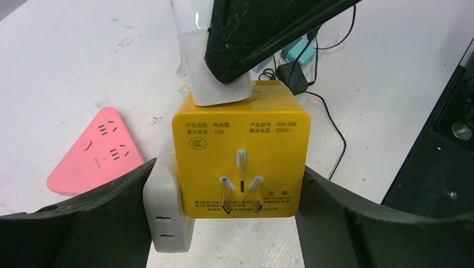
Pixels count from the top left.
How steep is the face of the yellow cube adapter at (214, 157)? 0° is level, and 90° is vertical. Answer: 42°
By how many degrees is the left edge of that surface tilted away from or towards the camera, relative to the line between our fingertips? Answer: Towards by 3°
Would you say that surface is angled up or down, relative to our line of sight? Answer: Down
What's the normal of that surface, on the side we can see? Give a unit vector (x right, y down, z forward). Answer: x=0.05, y=0.42, z=-0.91
